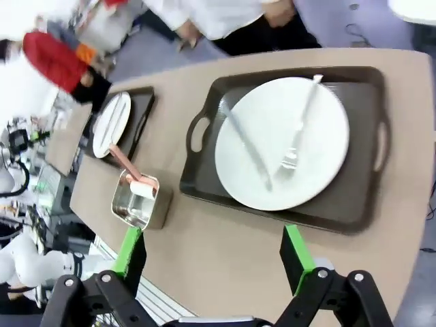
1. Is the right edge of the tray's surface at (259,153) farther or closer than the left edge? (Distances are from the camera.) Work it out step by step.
Normal (right, down, forward): (-0.52, -0.30, -0.80)
Result: closer
